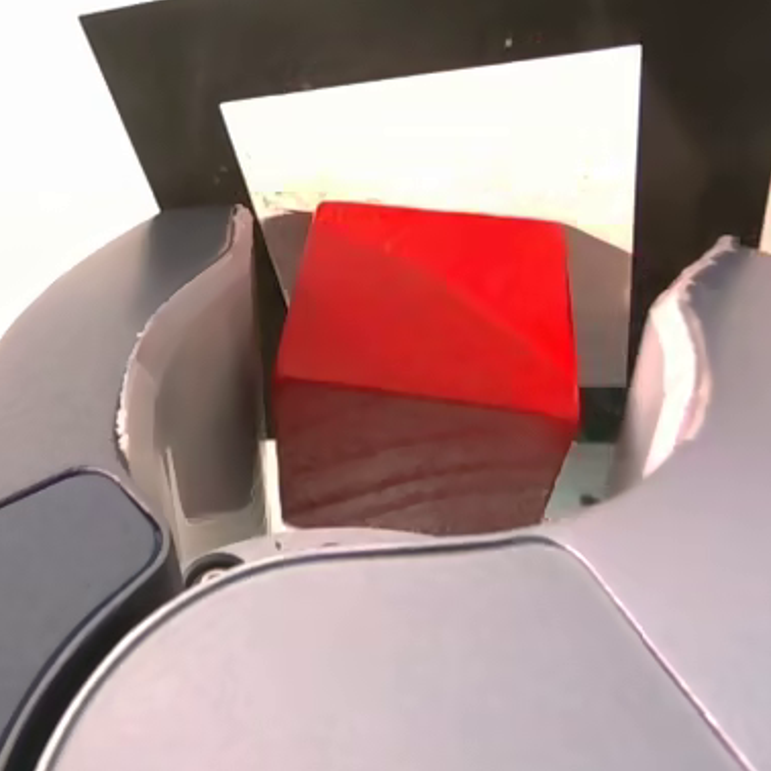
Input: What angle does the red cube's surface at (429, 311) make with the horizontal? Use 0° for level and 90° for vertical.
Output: 85 degrees
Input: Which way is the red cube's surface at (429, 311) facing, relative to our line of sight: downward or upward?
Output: up
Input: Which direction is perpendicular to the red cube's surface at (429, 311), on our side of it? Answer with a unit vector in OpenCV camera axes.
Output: (0.04, -0.58, -0.82)
